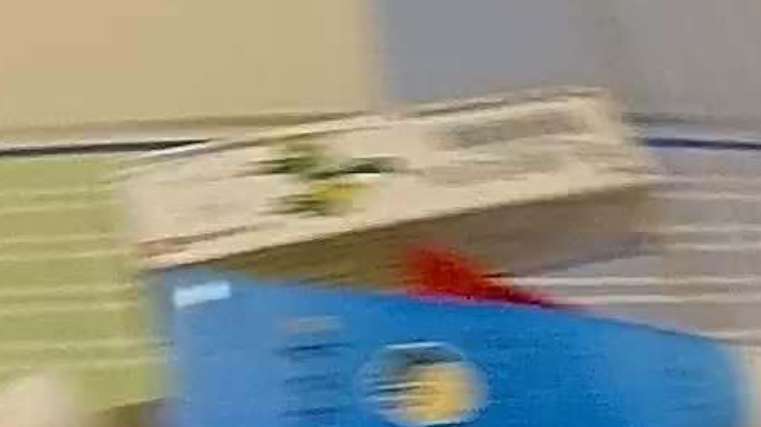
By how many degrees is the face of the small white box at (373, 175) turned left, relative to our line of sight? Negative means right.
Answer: -7
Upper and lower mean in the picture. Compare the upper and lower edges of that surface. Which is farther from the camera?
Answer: The upper edge.
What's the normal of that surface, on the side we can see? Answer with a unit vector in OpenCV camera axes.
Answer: x=0.09, y=-0.70, z=-0.70
